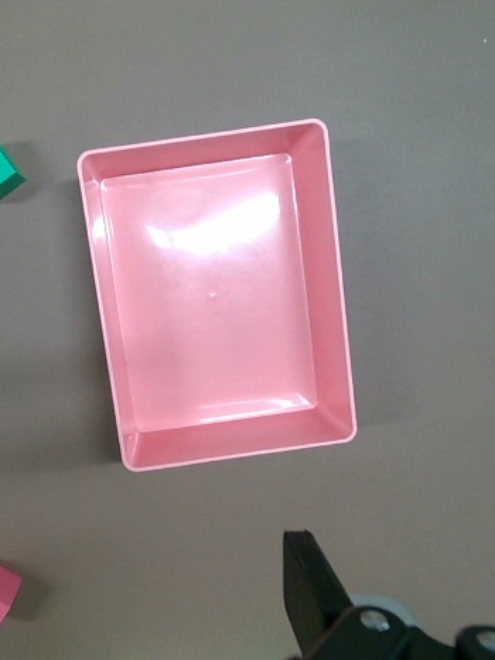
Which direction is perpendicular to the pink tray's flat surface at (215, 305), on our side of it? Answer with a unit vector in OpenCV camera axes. x=0.15, y=0.13, z=-0.98
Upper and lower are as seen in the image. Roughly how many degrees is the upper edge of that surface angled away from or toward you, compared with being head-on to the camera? 5 degrees toward.
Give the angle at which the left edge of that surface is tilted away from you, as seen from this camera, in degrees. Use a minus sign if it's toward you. -5
